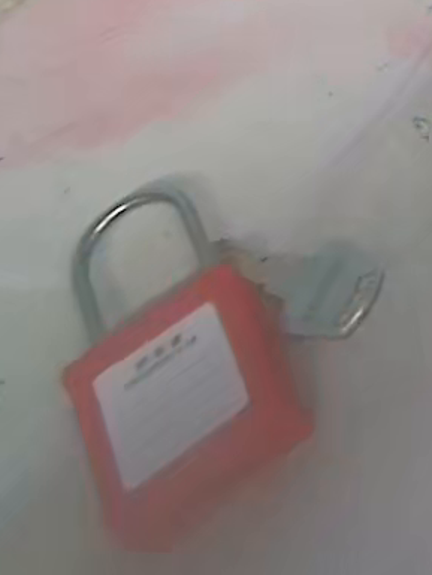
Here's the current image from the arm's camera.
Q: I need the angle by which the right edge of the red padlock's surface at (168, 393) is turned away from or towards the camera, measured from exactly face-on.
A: Towards by 27°
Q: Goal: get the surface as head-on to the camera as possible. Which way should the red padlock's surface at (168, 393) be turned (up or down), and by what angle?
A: Turn it down by 22°
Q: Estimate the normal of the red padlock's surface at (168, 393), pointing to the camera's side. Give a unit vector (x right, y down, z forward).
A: (-0.41, -0.39, -0.82)
